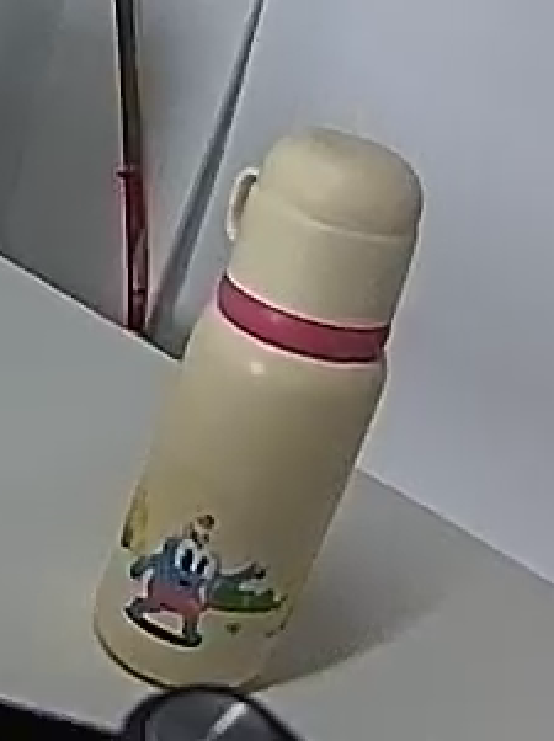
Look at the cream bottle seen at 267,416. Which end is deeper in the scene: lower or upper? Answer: lower
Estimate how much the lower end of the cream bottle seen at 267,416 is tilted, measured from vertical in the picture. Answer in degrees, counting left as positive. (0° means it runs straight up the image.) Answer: 17
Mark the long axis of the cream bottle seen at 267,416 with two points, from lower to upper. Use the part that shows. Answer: 171,692 and 342,133
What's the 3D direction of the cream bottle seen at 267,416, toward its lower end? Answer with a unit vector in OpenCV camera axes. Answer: [-0.26, 0.93, 0.27]
